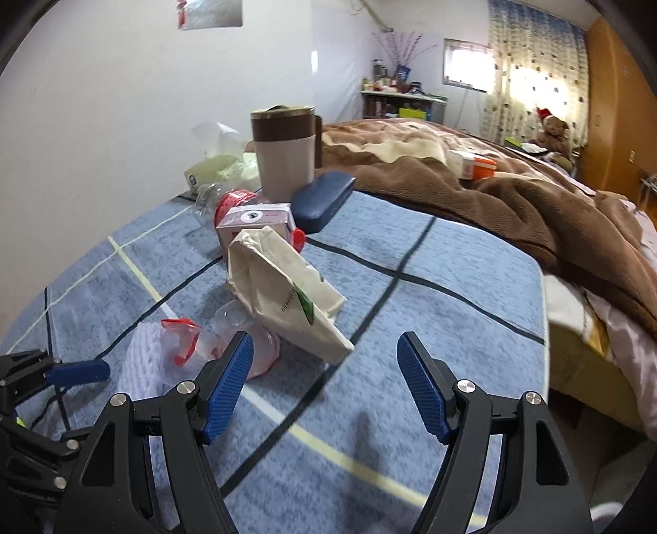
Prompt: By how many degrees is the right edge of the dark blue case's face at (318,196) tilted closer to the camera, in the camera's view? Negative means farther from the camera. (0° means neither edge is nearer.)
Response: -2

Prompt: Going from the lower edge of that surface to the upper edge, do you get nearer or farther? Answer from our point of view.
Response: Farther

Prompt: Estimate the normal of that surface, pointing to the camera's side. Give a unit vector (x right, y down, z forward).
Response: [0.04, -0.71, -0.70]

